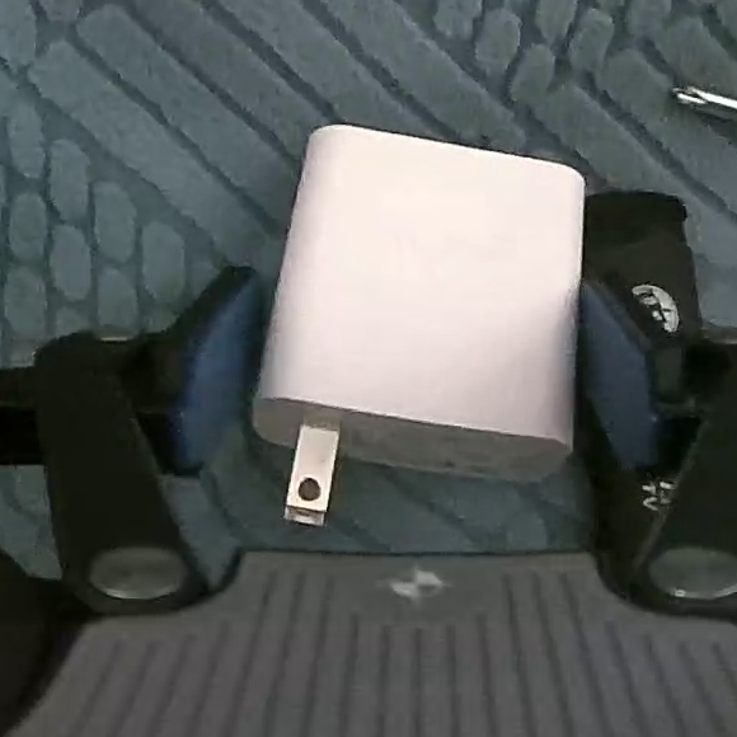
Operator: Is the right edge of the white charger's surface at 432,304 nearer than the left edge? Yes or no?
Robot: no
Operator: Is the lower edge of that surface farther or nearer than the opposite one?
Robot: nearer
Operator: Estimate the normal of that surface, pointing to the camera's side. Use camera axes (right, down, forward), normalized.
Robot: (0.15, -0.23, -0.96)
